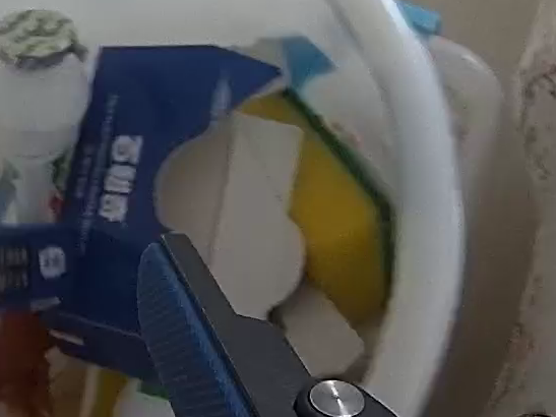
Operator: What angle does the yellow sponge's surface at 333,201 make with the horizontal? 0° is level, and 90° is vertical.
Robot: 9°
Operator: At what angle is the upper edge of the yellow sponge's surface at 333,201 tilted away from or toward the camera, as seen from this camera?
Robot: 1° away
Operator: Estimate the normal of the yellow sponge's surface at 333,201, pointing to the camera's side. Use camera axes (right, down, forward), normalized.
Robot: [-0.04, -0.01, -1.00]
